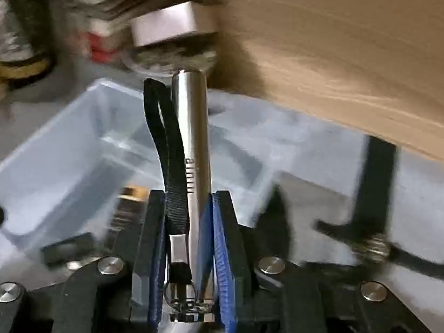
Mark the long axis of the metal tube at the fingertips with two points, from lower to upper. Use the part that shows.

x=205, y=301 and x=188, y=70

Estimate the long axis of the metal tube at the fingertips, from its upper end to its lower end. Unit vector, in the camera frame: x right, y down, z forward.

(0.09, 0.97, -0.21)

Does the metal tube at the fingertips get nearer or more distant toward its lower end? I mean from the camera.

nearer

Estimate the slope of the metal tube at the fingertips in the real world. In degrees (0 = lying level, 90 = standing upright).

28°

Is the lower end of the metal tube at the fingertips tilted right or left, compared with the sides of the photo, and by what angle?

right by 4°

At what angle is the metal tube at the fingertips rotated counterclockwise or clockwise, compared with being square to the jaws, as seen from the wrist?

counterclockwise by 5°

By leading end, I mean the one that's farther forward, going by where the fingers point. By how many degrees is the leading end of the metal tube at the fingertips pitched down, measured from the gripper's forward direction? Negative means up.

-54

